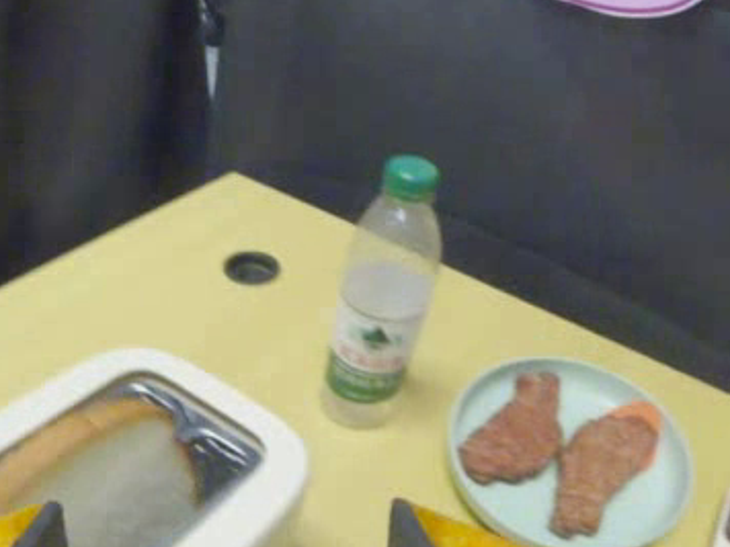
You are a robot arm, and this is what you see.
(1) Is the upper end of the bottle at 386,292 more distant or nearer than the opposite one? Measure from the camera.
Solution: Nearer
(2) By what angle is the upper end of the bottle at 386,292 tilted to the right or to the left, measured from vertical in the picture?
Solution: 12° to the right
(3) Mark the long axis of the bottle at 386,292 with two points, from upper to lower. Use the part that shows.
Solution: 412,156 and 355,427
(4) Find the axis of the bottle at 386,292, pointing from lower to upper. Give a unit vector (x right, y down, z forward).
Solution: (0.14, -0.88, -0.44)
